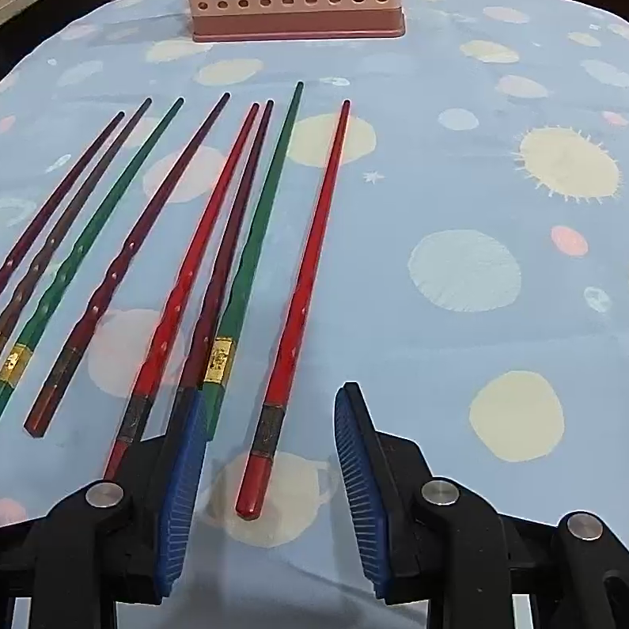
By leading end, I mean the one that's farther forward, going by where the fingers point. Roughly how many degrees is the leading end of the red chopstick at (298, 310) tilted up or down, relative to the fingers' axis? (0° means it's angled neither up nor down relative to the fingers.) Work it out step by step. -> Ends: upper (347, 99); lower (244, 519)
Axis, lower to upper (right, down, forward): (0.18, -0.80, 0.57)
Fingers: (-0.09, -0.32, 0.94)
Result: 37° up.
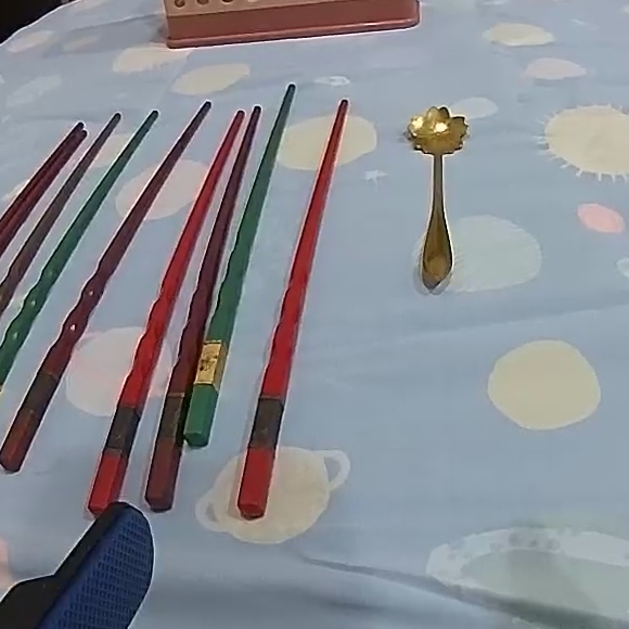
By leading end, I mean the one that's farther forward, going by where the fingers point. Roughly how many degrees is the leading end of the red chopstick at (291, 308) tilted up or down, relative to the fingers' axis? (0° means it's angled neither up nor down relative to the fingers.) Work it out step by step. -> Ends: upper (345, 100); lower (248, 519)
Axis, lower to upper (right, down, forward): (0.14, -0.70, 0.70)
Fingers: (0.16, -0.25, 0.96)
Result: 30° up.
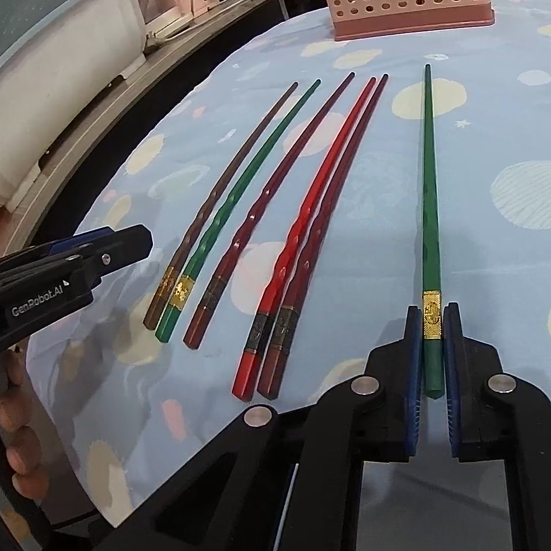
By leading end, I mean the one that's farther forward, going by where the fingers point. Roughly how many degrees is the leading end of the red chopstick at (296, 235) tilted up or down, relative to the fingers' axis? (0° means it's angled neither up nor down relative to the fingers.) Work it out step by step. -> Ends: upper (374, 78); lower (239, 399)
Axis, lower to upper (right, down, forward): (0.35, -0.86, 0.38)
Fingers: (0.42, -0.37, 0.83)
Result: 38° up.
